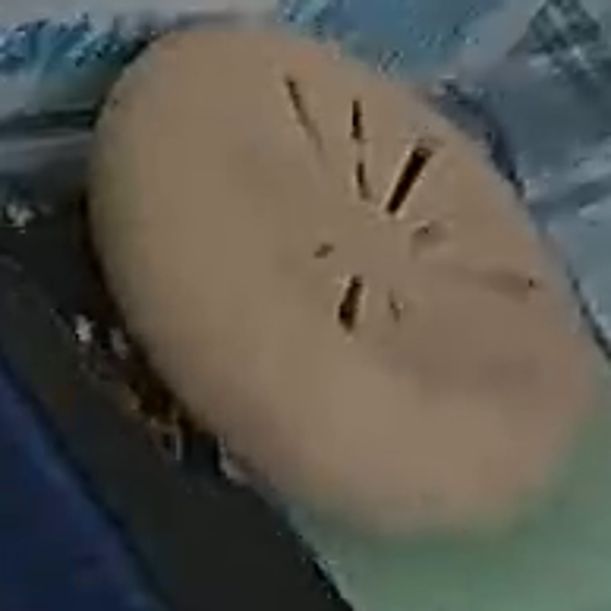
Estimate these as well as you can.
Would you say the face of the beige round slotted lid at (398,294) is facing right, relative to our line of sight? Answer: yep
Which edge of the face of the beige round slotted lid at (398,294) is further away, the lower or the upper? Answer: the upper edge
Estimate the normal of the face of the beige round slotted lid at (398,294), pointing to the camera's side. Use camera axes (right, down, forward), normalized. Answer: [0.63, -0.59, -0.51]
